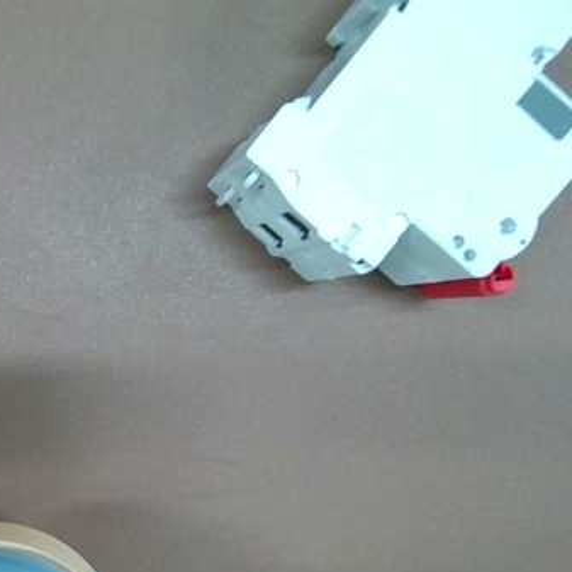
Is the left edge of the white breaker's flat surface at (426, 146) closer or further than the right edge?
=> closer
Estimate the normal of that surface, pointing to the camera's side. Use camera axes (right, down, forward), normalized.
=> (0.37, -0.04, -0.93)
